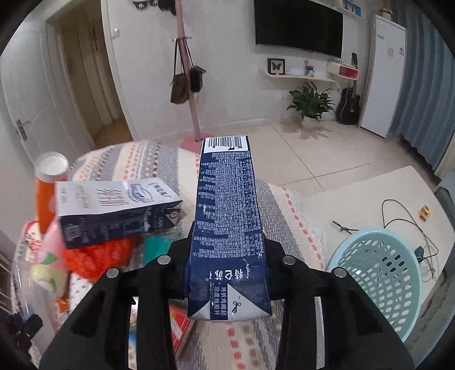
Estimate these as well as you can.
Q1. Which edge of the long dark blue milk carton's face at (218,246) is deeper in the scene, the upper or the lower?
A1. Upper

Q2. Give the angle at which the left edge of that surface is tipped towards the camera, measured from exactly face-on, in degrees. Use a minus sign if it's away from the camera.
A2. -7

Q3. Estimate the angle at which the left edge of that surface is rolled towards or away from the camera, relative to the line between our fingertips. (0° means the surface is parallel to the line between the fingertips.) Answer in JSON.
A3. {"direction": "away", "degrees": 4}

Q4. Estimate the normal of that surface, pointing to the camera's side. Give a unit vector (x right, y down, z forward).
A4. (-0.07, -0.65, -0.76)

